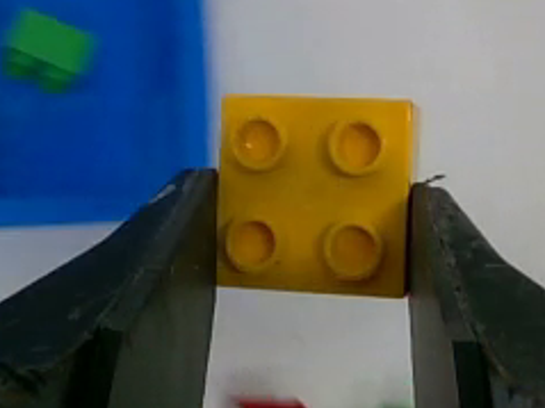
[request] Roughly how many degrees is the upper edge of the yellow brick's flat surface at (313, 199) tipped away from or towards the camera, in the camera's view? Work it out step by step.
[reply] Normal (right, down, forward): x=-0.19, y=0.11, z=-0.98
Result: 6 degrees towards
